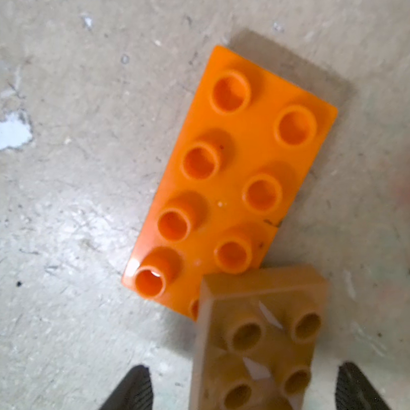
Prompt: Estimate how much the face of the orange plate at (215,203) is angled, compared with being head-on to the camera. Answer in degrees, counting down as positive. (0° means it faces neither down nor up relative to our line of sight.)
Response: 17

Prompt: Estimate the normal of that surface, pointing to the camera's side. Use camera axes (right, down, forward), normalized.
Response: (-0.19, 0.29, -0.94)

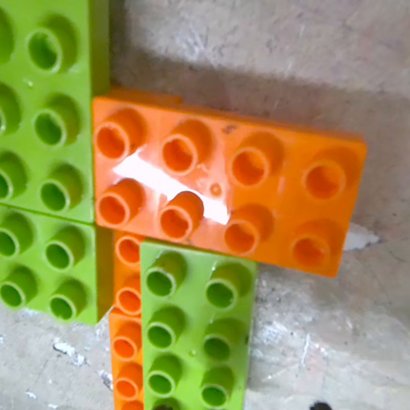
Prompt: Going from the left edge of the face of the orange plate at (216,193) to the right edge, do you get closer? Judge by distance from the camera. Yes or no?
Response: yes

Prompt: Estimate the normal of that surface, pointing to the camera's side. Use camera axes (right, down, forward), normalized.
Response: (-0.28, 0.35, -0.90)

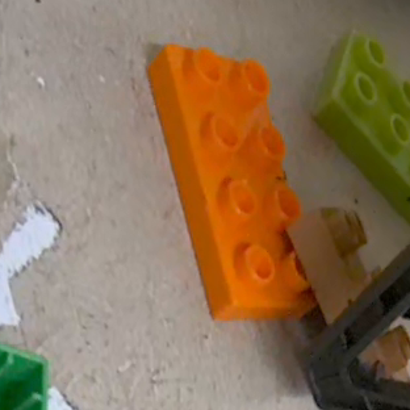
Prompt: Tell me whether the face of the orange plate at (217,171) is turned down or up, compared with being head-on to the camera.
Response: up

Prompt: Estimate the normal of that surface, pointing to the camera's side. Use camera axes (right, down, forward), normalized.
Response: (0.49, -0.44, -0.75)

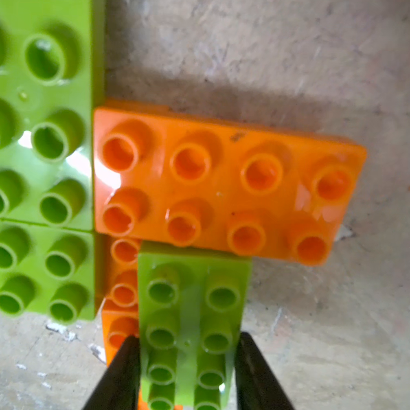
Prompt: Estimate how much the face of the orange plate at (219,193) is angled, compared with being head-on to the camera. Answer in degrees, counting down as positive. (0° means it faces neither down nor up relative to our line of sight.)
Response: 23

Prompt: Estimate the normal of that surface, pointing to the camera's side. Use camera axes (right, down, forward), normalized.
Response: (-0.01, 0.43, -0.90)

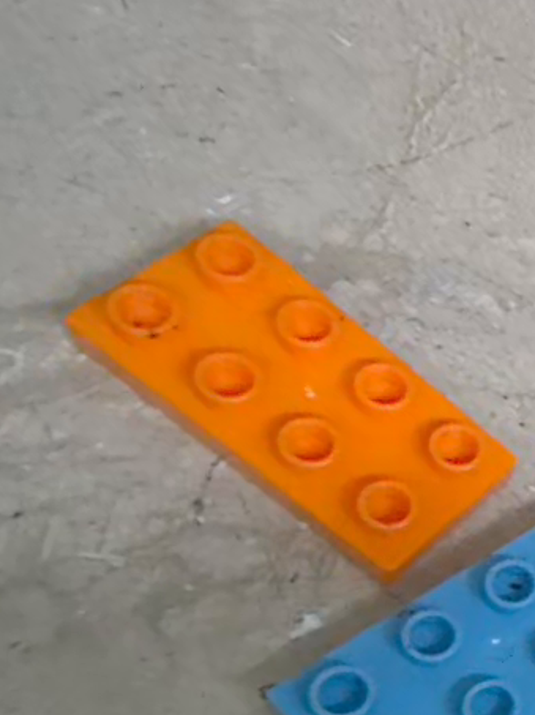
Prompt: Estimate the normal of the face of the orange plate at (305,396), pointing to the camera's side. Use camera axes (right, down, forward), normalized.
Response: (-0.04, -0.42, -0.91)

